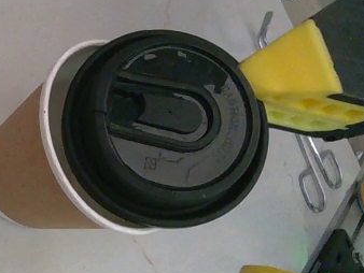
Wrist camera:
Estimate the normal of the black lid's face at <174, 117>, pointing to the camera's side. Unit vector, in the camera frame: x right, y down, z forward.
x=0.46, y=-0.17, z=-0.87
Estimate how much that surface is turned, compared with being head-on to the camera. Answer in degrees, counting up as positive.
14
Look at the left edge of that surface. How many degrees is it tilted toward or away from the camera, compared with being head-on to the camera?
toward the camera by 27°
